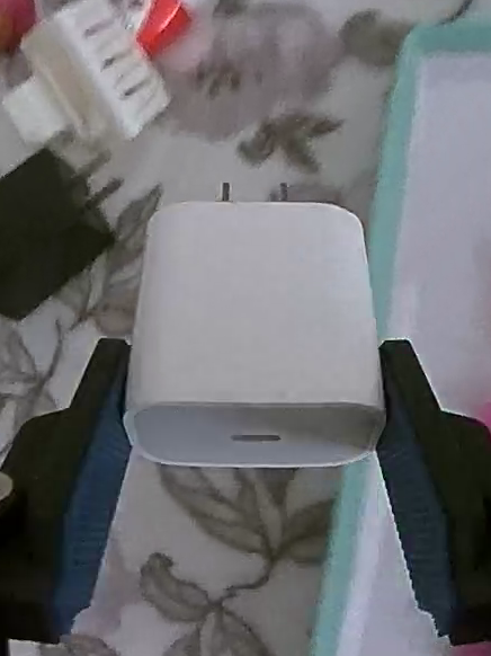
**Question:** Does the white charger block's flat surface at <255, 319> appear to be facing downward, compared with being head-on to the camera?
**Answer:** nope

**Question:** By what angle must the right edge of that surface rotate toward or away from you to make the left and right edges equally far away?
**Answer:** 0 degrees

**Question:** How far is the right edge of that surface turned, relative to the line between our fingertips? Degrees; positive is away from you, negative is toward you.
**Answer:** -1

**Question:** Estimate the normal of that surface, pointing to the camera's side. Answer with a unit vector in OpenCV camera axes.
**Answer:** [-0.01, -0.38, -0.93]

